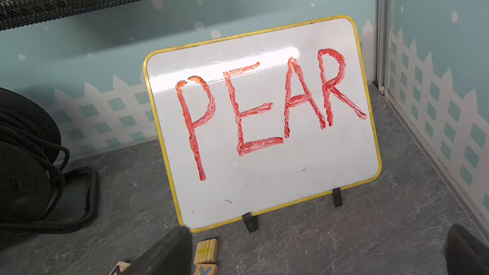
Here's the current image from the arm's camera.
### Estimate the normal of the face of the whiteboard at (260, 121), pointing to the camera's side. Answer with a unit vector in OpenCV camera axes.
x=-0.11, y=0.17, z=-0.98

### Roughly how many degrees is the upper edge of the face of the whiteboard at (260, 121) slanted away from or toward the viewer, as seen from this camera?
toward by 7 deg

